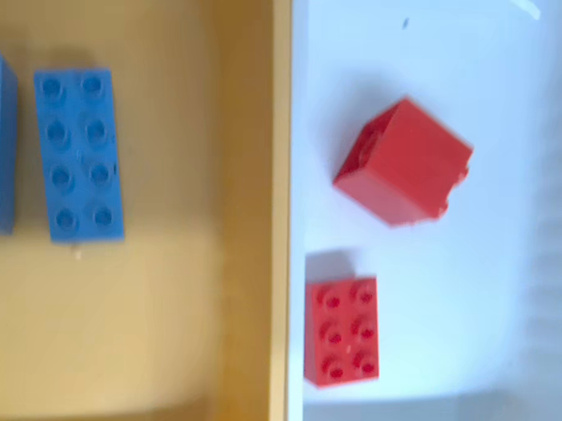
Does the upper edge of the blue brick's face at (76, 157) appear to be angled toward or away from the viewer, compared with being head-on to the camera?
Away from the viewer
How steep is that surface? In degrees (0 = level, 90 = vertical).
0 degrees
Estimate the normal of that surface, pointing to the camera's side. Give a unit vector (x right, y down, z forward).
[0.31, -0.10, -0.94]
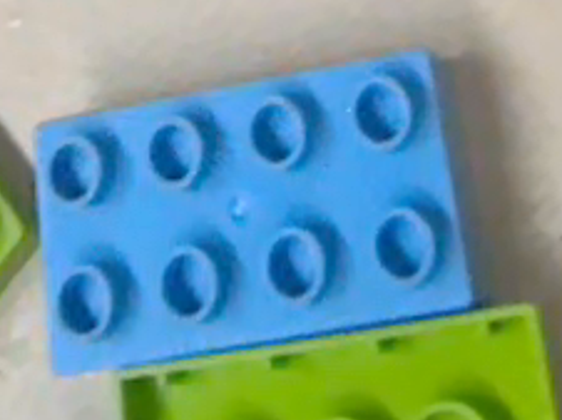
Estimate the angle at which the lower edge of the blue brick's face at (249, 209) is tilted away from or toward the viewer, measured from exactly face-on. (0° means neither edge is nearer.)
Toward the viewer by 4 degrees
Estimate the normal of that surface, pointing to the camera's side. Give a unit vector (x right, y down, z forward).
[-0.25, -0.07, -0.97]
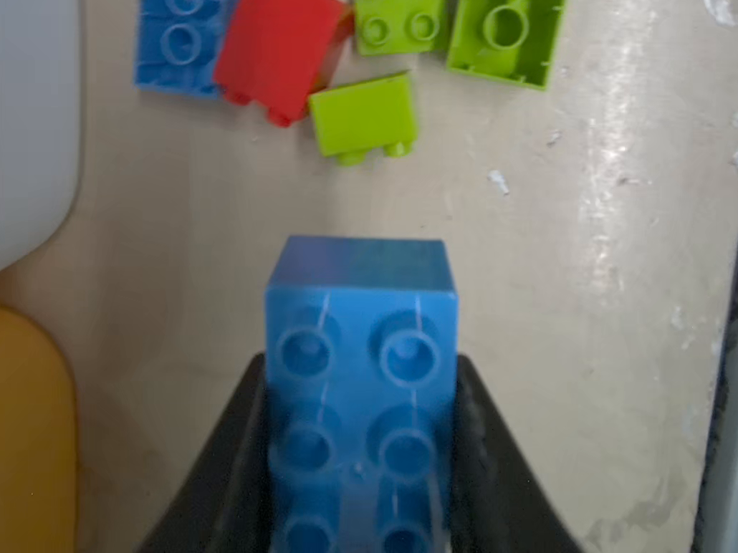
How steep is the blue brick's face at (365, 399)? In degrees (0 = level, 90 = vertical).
8 degrees
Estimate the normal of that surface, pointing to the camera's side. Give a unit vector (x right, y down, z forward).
[-0.04, 0.33, -0.94]
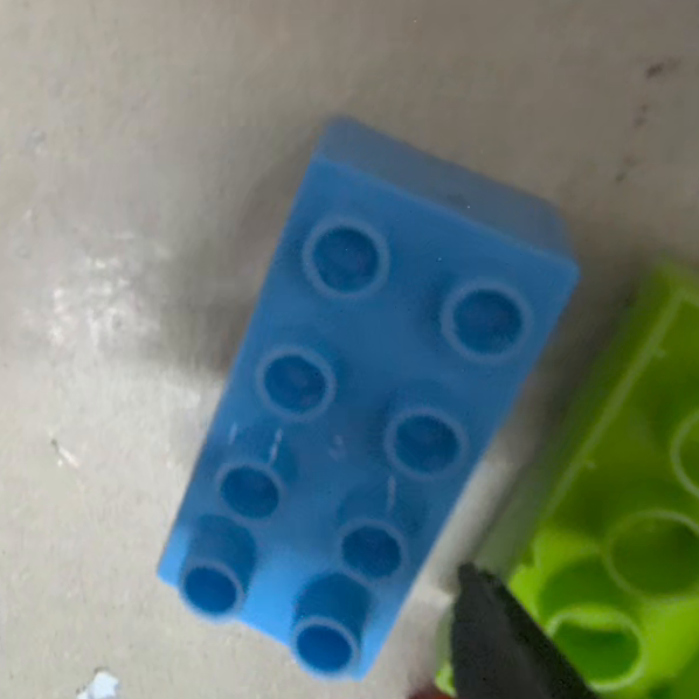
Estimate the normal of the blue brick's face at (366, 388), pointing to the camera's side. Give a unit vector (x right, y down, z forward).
[-0.11, 0.45, -0.89]
